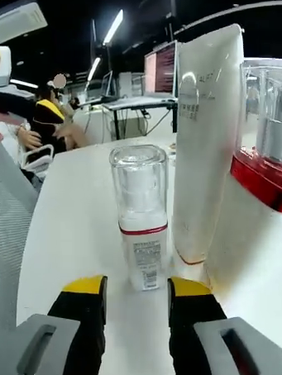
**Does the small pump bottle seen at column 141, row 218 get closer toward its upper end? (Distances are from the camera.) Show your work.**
Ends: upper column 135, row 145; lower column 146, row 290
Axis, lower to upper (right, down, forward): [-0.06, -0.90, -0.44]
Result: Yes.

